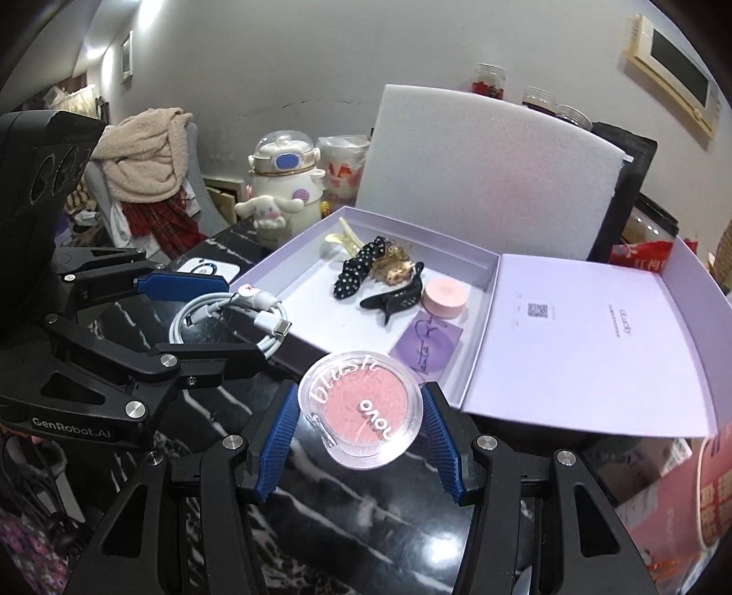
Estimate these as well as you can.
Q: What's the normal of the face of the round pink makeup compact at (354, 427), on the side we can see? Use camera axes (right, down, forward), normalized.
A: (-0.02, -0.64, -0.77)
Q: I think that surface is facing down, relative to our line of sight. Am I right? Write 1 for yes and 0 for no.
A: 0
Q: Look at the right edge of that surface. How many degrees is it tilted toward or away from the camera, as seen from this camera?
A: 3° toward.
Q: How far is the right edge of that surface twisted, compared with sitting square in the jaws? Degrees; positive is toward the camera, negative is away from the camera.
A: 2
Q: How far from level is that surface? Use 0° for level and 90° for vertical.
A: 9°.
